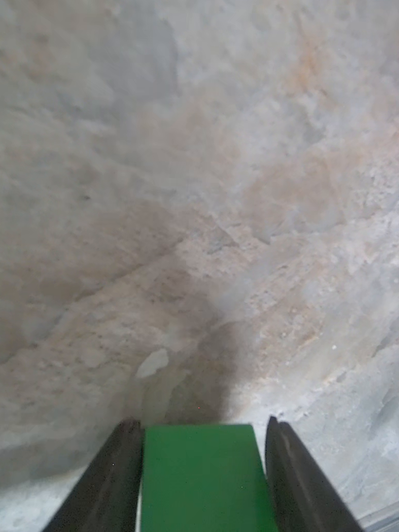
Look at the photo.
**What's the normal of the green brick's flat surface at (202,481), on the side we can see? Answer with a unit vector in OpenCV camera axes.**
(0.16, -0.76, -0.63)

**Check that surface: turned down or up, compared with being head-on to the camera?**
up

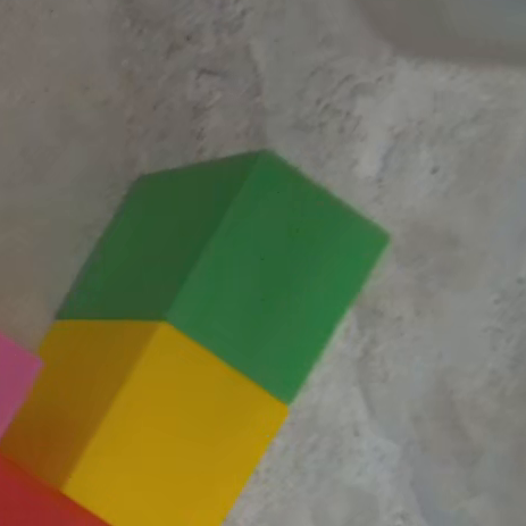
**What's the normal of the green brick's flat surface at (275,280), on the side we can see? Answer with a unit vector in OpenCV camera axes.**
(0.68, 0.00, -0.73)

